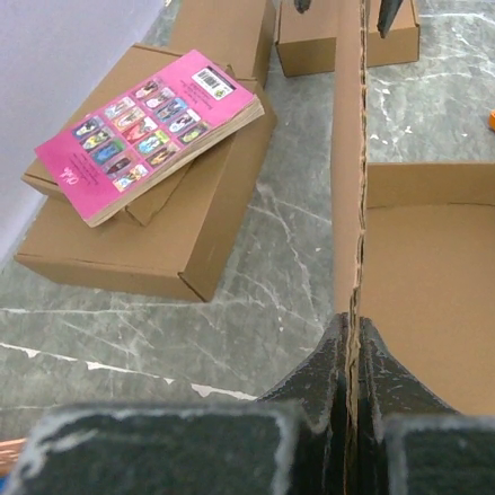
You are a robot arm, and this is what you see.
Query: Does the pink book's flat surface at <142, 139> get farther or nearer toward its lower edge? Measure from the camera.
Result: nearer
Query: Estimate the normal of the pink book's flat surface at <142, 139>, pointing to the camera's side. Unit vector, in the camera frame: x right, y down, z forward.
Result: (-0.31, -0.50, -0.81)
